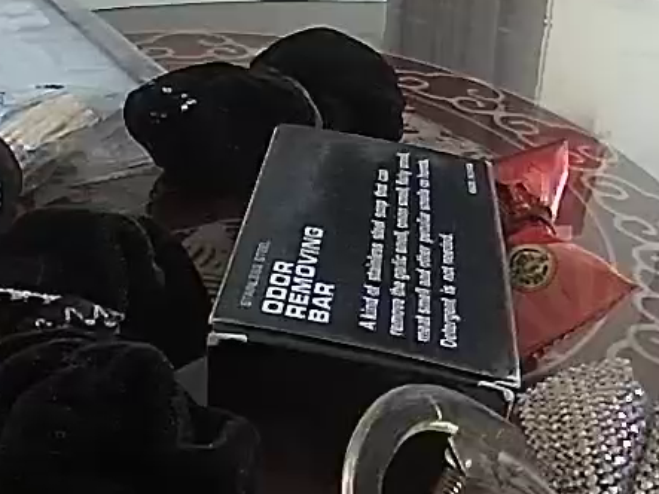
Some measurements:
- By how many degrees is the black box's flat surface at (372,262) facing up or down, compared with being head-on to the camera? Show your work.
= Normal (right, down, forward): x=0.12, y=-0.86, z=-0.49
Result: 60 deg up.
